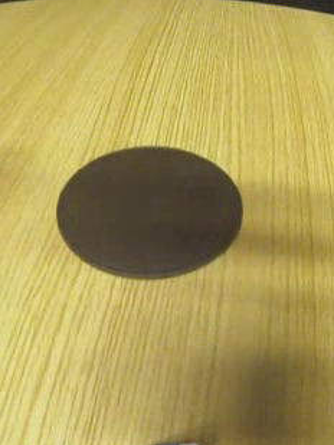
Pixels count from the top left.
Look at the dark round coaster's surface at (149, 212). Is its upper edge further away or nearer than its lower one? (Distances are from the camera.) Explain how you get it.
Normal (right, down, forward): (0.05, -0.63, -0.78)
Result: Further away
